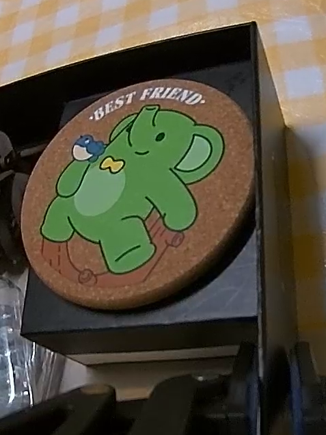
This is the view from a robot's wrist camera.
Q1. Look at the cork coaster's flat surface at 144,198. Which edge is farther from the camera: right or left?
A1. The left edge.

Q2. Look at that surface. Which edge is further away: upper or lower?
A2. The upper edge.

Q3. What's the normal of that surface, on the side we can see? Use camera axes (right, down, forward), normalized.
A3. x=-0.38, y=-0.47, z=-0.80

